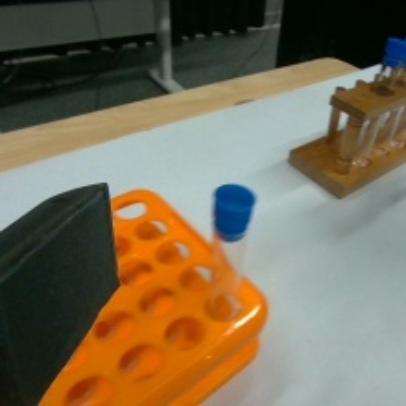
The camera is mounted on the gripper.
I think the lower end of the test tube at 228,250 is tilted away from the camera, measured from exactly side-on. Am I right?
Yes

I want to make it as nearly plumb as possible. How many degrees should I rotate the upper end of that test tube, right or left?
0 deg

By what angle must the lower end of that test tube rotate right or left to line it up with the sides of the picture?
Turn it right by 5 deg

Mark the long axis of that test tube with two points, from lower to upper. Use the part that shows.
223,320 and 234,183

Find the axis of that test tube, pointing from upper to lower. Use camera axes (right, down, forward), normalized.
(-0.01, 0.75, 0.66)

